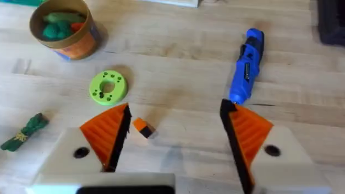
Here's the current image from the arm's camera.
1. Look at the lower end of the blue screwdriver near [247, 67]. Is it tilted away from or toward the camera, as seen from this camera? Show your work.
Ends: lower [237, 103]; upper [257, 28]
Axis, upper to lower (right, down, forward): [-0.35, 0.87, -0.36]
Result: Toward the camera
